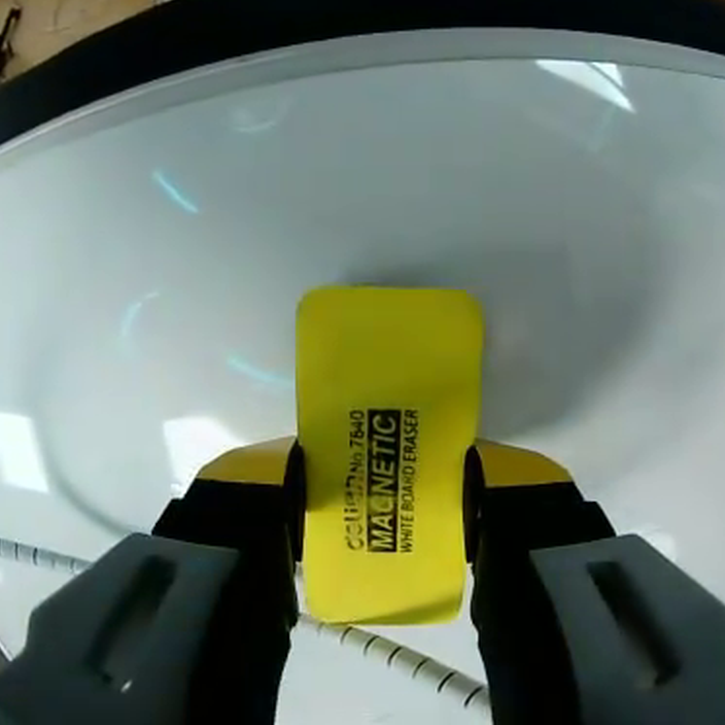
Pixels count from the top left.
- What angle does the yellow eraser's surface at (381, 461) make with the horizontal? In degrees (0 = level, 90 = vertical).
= 3 degrees.
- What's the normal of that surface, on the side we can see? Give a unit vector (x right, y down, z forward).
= x=-0.04, y=0.07, z=-1.00
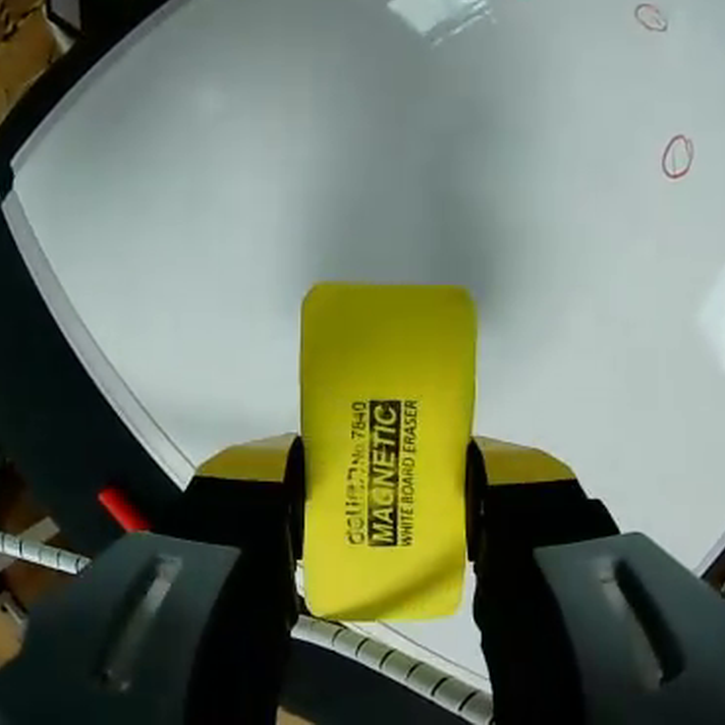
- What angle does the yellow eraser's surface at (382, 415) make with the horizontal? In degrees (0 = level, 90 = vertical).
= 10 degrees.
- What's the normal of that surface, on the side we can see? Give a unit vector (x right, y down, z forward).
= x=-0.04, y=-0.04, z=-1.00
